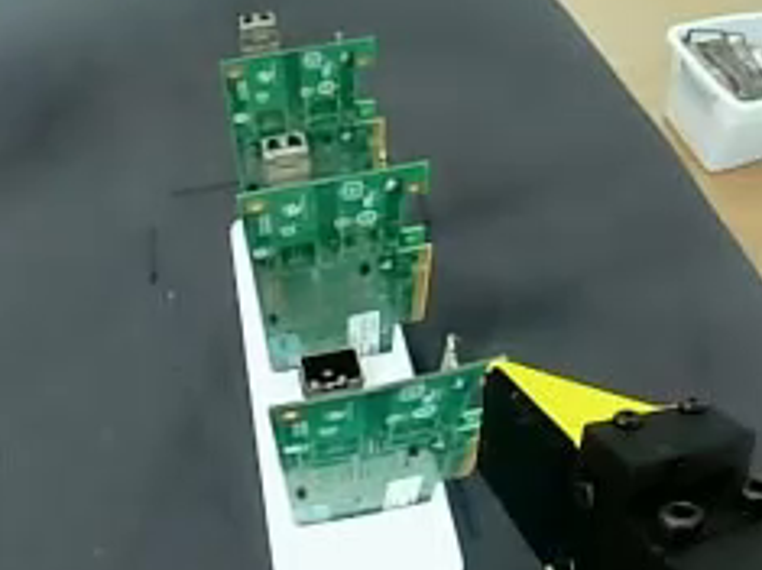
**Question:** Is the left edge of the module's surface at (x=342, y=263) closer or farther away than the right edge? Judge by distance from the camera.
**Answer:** Closer

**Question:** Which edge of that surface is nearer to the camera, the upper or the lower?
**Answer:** The upper edge

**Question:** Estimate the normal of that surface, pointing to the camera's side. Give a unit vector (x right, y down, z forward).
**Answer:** [0.21, 0.78, -0.59]

